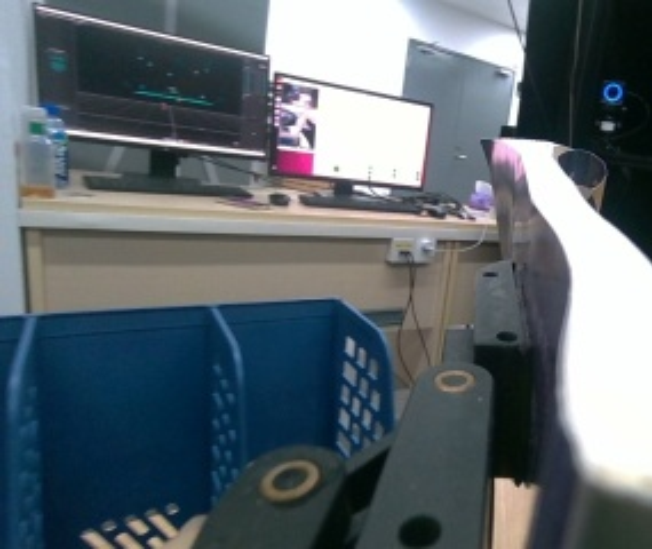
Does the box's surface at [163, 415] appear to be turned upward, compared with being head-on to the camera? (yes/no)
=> No.
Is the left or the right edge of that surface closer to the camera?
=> The left edge.
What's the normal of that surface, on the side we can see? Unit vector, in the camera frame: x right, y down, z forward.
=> (0.35, 0.25, -0.90)
